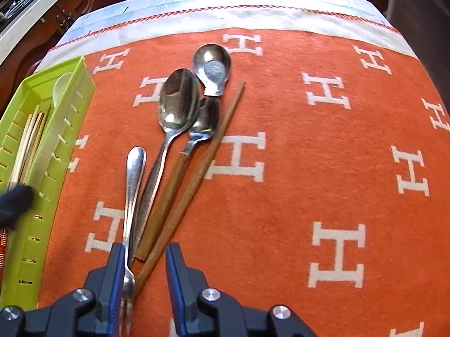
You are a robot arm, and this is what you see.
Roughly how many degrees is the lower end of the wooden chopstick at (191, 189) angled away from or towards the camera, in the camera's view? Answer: Towards the camera by 19°
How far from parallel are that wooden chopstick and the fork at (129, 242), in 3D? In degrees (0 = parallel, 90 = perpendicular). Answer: 31°
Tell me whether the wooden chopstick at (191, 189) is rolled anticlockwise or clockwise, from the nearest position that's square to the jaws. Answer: Clockwise
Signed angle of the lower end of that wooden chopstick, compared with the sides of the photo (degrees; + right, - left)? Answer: -28
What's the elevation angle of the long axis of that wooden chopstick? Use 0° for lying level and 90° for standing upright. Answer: 0°
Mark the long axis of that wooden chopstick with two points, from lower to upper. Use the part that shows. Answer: (130, 294) and (244, 82)
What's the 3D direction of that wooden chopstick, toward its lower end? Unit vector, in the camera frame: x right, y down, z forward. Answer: [-0.41, 0.83, -0.38]
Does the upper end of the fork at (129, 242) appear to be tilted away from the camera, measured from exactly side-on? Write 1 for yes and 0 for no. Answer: 1
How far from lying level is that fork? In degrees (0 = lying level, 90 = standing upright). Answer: 1°
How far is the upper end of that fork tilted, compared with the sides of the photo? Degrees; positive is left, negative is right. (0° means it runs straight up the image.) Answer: -2
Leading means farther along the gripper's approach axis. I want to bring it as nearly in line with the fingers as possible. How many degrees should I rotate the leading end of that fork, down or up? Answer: Turn it down by 52°
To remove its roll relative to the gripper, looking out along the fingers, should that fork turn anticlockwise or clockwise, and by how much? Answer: Turn it anticlockwise by 2°
